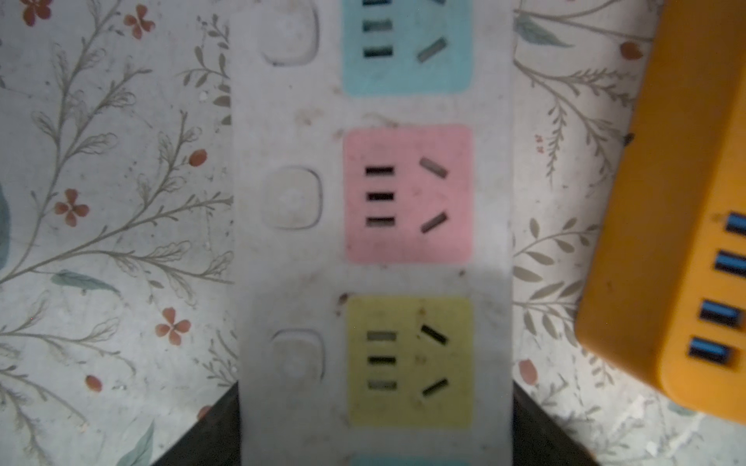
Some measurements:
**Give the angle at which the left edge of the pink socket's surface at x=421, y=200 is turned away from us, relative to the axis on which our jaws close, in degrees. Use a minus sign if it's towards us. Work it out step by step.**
Normal (right, down, forward): x=-0.05, y=0.03, z=-1.00
Line between the fingertips: x=1.00, y=0.00, z=0.00
Result: 3

